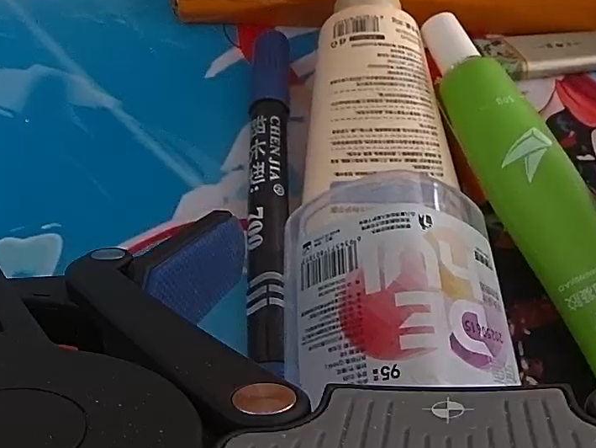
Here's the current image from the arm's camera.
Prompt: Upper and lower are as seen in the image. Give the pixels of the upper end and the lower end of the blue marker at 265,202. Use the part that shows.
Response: 274,29 and 266,374

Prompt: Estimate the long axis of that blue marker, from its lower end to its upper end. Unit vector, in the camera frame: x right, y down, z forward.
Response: (-0.01, -0.82, 0.57)

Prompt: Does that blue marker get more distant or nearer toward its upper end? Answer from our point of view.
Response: more distant

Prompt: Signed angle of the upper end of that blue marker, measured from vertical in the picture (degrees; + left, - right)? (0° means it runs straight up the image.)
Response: -1

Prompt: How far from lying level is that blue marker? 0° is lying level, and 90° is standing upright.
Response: 1 degree

